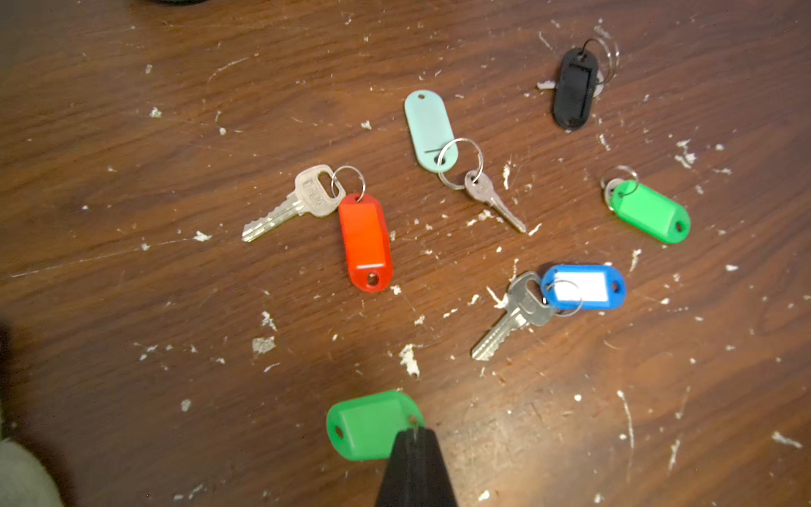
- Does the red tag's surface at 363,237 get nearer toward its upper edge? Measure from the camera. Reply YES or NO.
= NO
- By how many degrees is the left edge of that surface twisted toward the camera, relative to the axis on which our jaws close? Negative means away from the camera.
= 7
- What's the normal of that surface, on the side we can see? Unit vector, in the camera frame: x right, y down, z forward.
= (0.12, -0.25, -0.96)
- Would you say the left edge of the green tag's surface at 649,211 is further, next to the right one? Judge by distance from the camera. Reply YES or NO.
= NO
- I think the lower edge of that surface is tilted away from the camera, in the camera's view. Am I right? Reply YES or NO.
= NO
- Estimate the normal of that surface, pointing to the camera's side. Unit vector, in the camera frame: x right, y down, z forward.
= (0.10, -0.17, -0.98)
